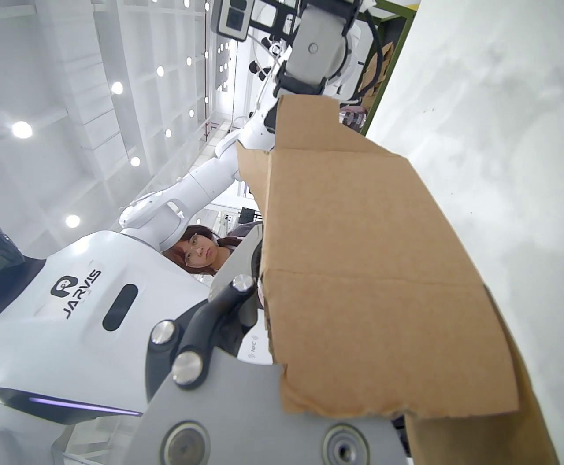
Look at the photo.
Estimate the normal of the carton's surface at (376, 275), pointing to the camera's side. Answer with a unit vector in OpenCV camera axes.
x=0.05, y=-0.59, z=-0.80
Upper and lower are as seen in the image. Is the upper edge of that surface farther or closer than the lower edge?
Farther
